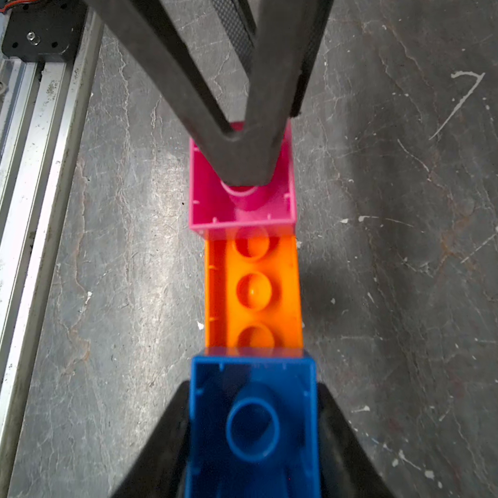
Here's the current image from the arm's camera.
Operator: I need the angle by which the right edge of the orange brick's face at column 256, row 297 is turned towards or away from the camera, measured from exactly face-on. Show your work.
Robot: Normal (right, down, forward): (-0.14, -0.13, -0.98)
Result: towards by 7°
